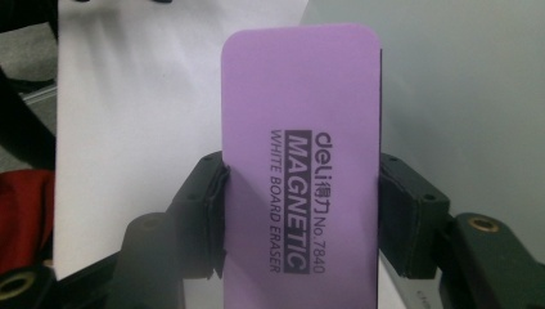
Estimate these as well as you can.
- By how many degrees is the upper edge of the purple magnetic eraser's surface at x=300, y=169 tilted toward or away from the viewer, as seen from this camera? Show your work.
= Normal (right, down, forward): [-0.15, 0.02, -0.99]
Result: Toward the viewer by 4°
